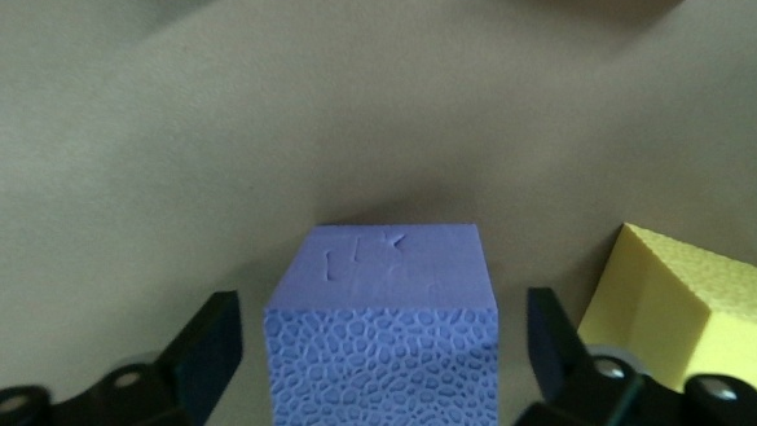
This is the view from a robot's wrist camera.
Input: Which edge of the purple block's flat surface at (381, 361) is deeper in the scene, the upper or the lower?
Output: lower
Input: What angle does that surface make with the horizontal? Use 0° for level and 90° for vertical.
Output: 2 degrees
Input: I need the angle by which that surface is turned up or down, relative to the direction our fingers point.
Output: 1 degree down
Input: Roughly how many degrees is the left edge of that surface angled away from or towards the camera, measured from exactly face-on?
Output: 5 degrees away
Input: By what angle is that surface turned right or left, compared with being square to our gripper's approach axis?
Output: 1 degree left
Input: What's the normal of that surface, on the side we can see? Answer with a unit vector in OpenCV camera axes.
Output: x=-0.08, y=0.31, z=-0.95
